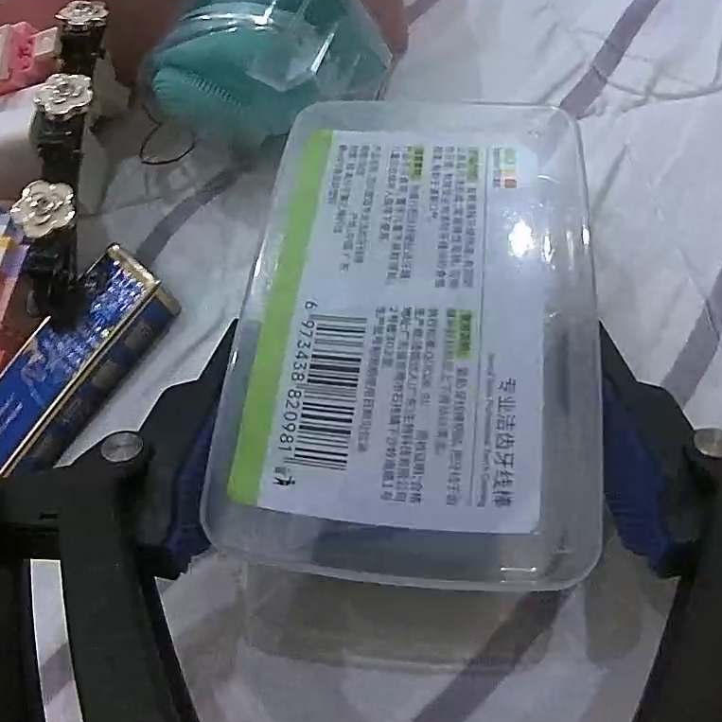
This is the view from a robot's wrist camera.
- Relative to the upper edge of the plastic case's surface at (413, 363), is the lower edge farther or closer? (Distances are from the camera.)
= closer
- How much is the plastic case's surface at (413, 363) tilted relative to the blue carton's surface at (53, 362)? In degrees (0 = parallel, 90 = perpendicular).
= 3°
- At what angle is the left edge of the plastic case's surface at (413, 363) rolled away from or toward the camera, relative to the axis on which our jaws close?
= away by 2°
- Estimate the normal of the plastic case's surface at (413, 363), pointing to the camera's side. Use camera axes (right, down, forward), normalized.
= x=-0.11, y=-0.31, z=-0.94
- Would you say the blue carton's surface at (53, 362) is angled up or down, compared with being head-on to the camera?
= up
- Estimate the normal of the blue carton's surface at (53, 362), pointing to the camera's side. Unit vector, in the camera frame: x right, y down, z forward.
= x=-0.06, y=-0.31, z=-0.95
